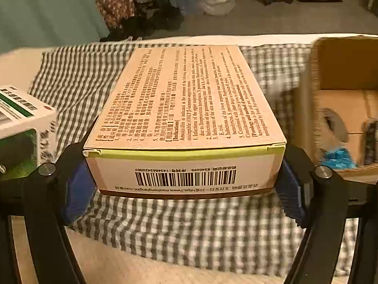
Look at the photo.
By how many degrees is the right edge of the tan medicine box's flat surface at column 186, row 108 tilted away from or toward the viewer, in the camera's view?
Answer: 4° toward
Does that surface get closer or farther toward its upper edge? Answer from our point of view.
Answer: farther
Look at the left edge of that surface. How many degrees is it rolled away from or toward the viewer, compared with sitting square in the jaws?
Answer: 2° away
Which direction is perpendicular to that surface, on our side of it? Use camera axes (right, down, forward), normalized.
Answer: (-0.04, -0.71, -0.71)
